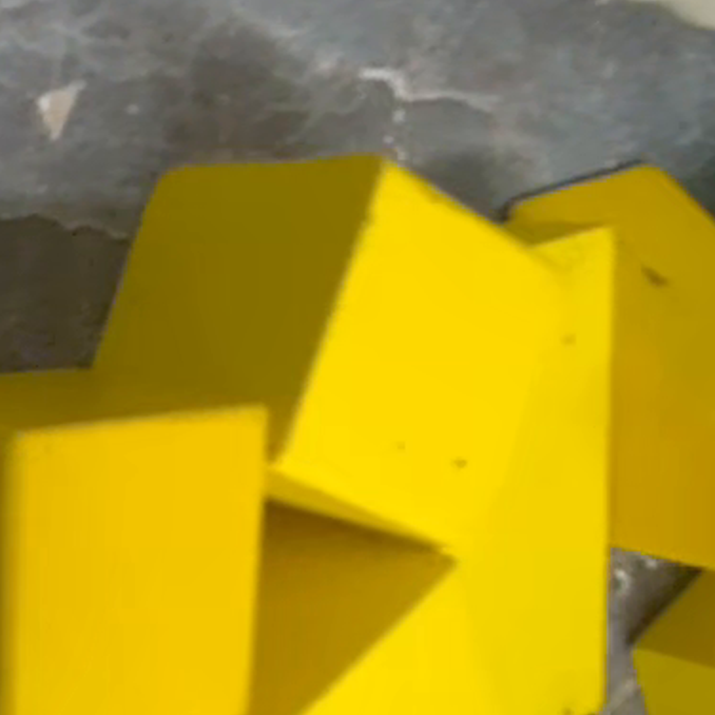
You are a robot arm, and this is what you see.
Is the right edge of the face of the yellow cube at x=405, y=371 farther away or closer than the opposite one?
farther away
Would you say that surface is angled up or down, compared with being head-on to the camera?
down
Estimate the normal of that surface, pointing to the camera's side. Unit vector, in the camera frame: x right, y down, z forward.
(0.76, 0.12, -0.64)
